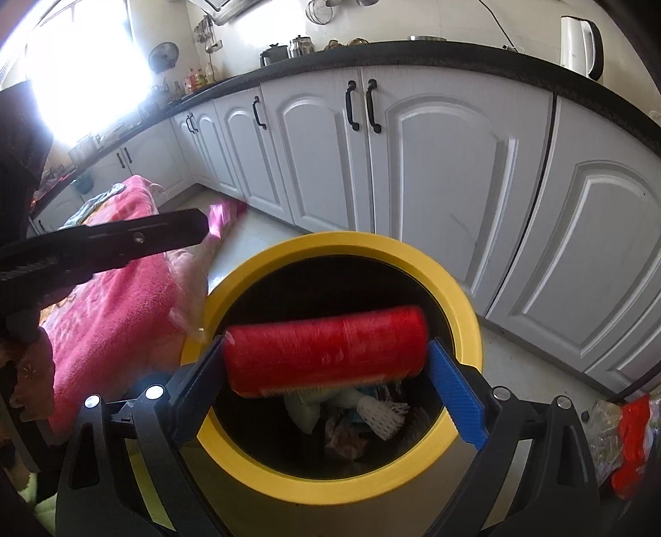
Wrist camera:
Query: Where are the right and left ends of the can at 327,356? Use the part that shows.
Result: 430,336 and 223,366
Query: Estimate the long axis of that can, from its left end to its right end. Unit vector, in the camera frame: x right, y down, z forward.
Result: [0.99, -0.15, 0.03]
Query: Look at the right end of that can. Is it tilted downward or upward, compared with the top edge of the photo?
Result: up
